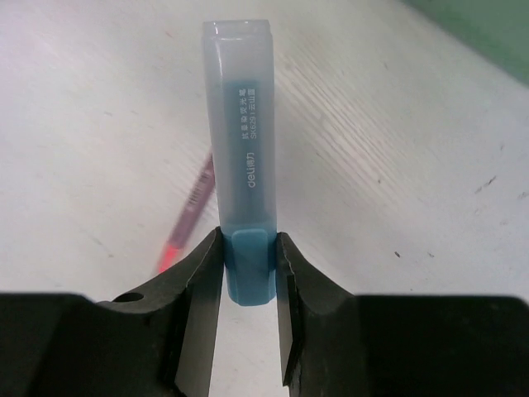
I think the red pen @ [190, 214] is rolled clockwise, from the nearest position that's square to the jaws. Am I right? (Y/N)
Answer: Y
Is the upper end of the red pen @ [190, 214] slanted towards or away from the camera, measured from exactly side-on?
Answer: towards
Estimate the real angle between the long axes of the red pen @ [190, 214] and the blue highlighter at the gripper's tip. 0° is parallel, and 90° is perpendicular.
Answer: 29°
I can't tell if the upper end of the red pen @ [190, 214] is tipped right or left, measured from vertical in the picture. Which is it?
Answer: right
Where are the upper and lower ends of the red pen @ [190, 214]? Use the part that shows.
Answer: [218, 156] and [161, 274]
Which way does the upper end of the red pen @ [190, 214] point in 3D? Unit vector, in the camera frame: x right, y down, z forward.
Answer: [0.46, -0.85, -0.23]
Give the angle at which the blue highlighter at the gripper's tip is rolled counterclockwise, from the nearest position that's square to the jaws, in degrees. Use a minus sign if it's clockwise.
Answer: 2
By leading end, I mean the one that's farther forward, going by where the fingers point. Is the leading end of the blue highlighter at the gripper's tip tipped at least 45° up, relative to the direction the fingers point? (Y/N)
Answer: Y
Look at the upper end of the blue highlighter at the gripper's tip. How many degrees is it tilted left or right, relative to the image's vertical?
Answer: 3° left
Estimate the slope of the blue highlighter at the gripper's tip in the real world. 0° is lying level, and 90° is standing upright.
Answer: 8°
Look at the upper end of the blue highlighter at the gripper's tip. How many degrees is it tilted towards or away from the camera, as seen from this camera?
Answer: 18° towards
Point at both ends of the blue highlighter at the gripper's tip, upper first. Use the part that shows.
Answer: [237, 20] and [251, 306]
